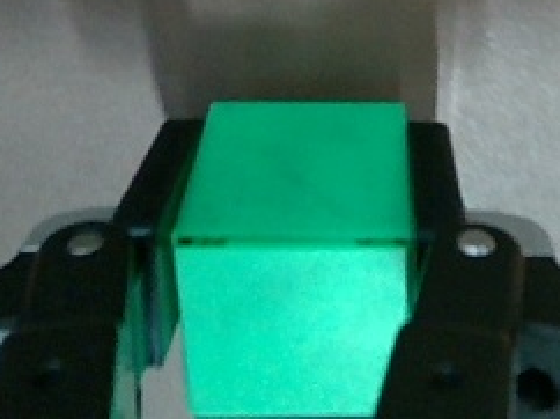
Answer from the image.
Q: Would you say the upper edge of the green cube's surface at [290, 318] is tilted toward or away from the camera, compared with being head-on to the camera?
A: Toward the camera.
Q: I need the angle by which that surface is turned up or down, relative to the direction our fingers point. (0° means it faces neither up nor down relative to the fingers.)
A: Down by 8 degrees.
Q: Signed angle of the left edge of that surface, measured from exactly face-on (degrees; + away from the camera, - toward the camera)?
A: 3
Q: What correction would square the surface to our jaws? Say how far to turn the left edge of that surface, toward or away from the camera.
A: Turn it away from the camera by 1 degree.
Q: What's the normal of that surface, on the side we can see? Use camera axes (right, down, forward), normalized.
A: [-0.06, 0.55, -0.83]
